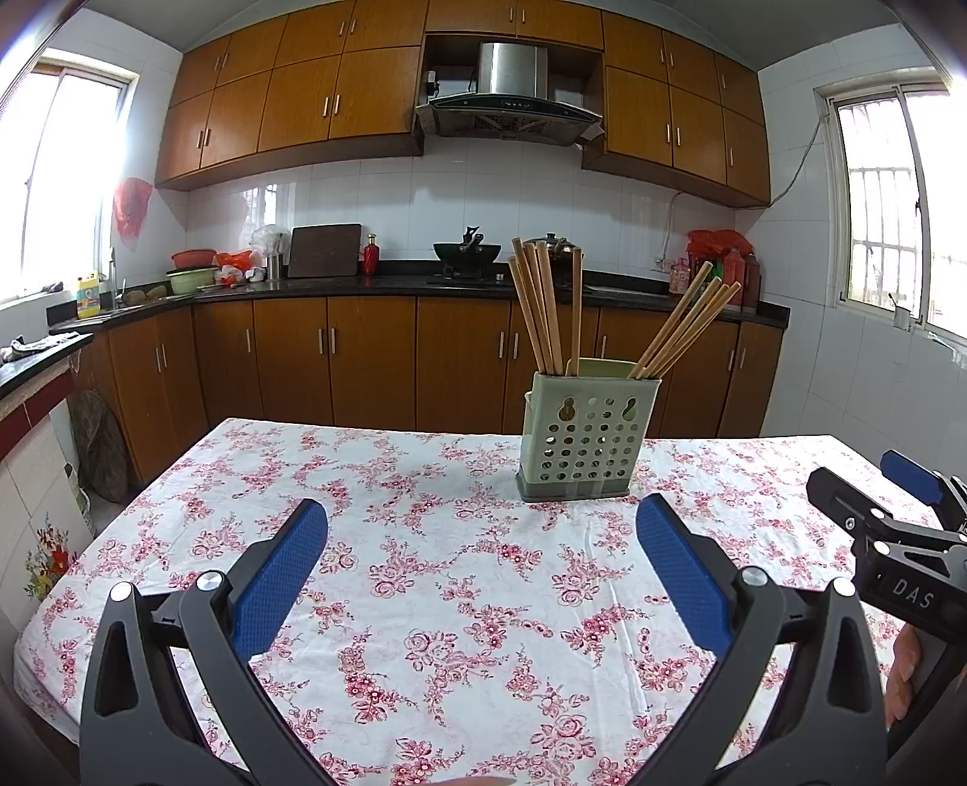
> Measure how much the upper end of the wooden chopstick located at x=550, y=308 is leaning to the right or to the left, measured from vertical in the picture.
to the left by 8 degrees
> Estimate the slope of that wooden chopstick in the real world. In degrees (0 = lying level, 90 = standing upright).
62 degrees
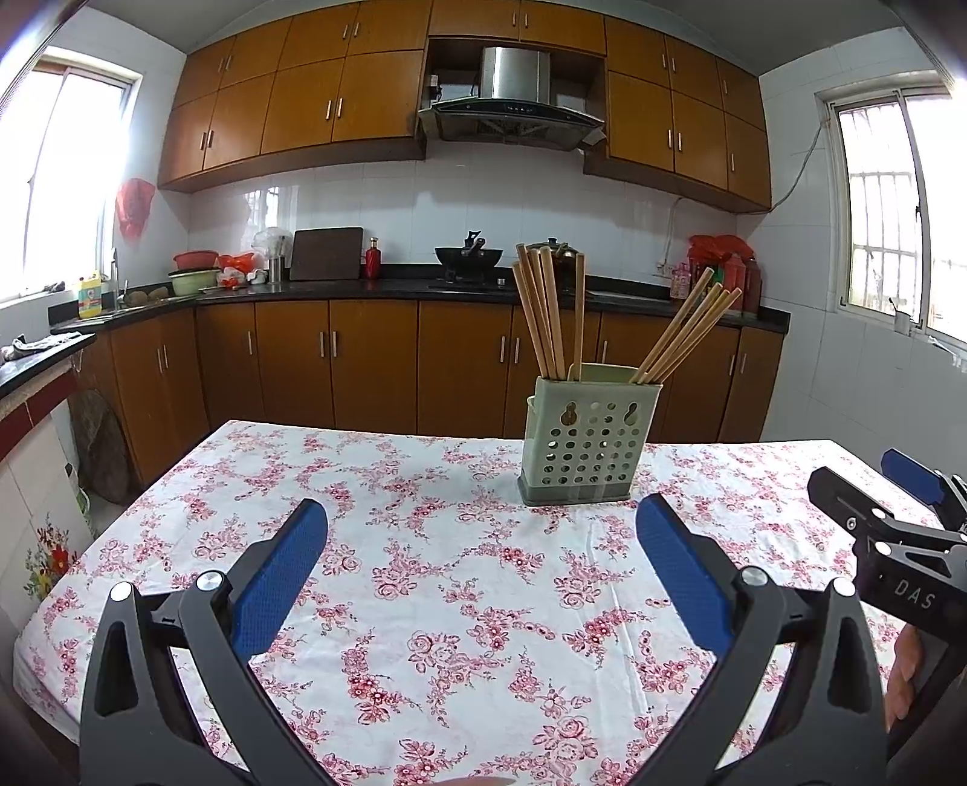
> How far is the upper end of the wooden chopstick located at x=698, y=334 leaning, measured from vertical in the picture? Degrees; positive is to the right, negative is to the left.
40
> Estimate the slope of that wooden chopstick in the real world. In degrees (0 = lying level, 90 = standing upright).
60 degrees
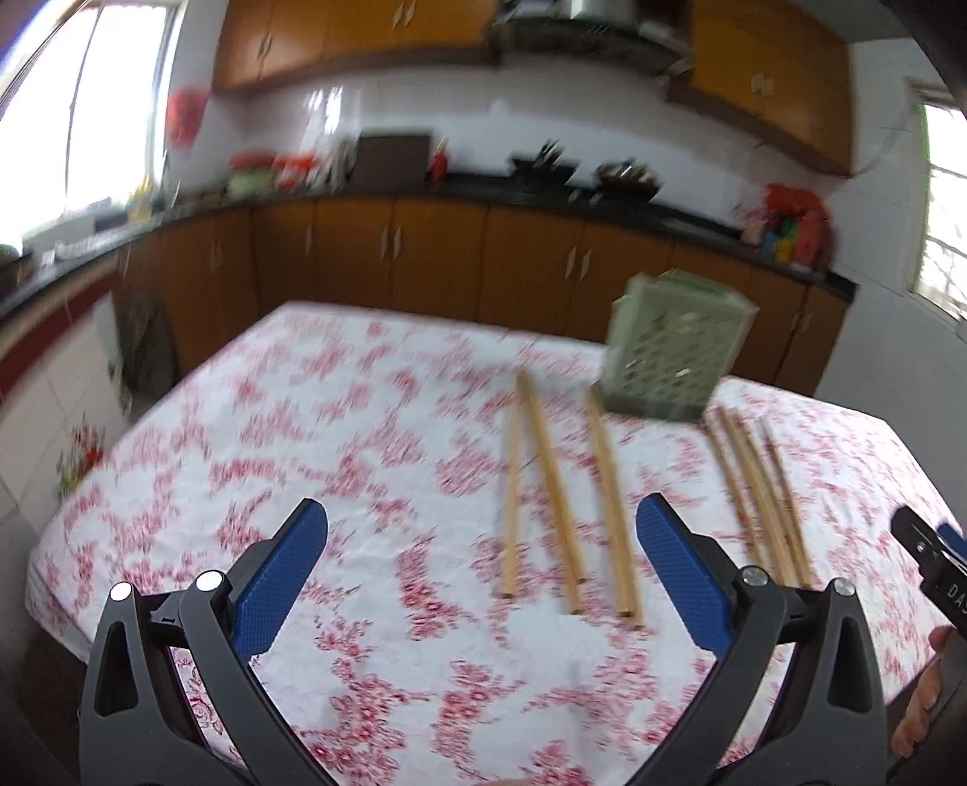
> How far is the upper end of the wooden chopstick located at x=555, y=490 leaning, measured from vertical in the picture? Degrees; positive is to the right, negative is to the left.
-14
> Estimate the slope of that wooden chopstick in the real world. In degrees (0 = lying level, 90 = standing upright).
0 degrees
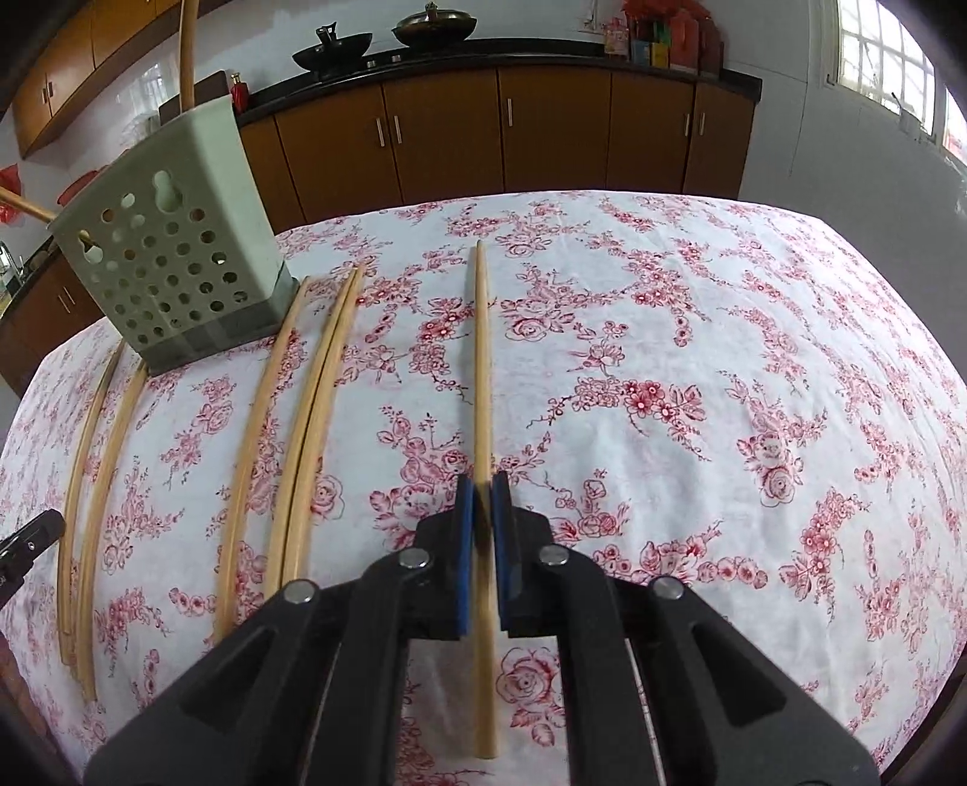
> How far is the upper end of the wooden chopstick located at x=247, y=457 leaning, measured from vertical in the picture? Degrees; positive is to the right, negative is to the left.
13
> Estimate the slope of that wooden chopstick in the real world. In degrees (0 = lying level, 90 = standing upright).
1 degree
